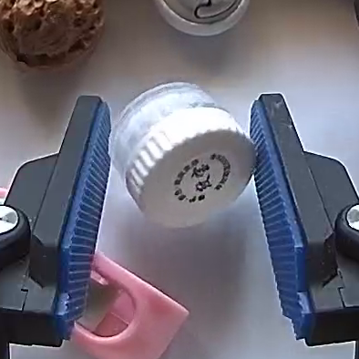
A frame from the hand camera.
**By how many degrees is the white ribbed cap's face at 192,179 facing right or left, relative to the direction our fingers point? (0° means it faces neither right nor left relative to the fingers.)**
19 degrees right.

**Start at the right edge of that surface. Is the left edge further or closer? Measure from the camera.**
Closer.

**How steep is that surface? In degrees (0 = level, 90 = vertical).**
61 degrees.

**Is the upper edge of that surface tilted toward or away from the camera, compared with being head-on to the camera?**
Toward.

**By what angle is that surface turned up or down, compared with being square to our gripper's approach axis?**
2 degrees down.

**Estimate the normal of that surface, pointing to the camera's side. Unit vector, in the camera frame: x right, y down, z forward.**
x=0.34, y=0.60, z=-0.73

